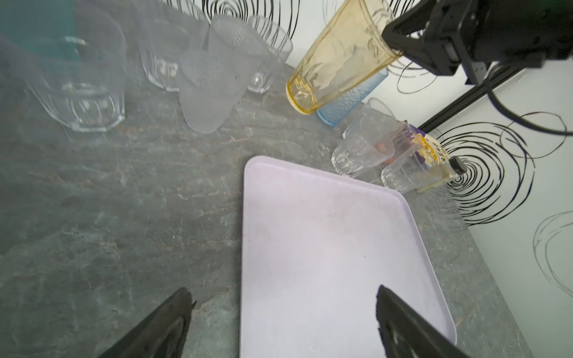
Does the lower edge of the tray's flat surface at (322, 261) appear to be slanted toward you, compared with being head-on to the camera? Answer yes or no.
yes
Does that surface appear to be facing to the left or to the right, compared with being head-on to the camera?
right
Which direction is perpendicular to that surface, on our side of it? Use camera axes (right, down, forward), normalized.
(0.48, -0.47, -0.74)
